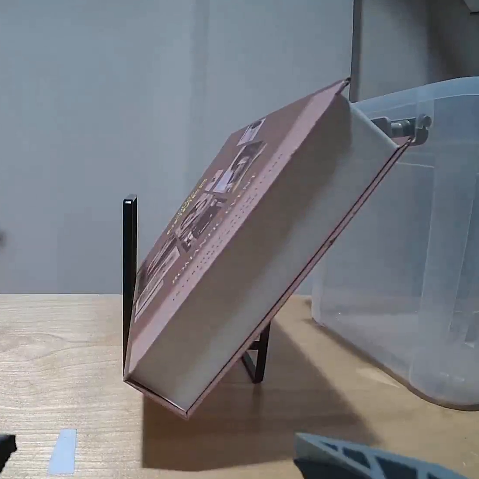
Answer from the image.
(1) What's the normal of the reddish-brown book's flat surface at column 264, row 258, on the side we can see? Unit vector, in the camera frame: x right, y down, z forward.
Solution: (0.16, 0.12, -0.98)
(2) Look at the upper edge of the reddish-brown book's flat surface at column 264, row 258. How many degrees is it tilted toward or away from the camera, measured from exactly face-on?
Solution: 10 degrees toward
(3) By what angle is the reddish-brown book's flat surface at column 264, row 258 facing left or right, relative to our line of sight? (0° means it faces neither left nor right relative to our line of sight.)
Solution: 13 degrees right
